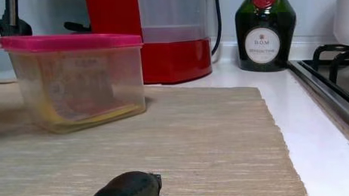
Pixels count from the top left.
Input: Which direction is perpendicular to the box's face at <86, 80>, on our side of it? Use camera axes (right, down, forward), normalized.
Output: [0.65, 0.23, -0.73]
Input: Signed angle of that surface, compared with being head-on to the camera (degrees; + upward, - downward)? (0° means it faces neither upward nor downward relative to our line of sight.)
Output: -12
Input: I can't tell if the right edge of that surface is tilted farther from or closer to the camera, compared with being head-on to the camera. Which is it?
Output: farther
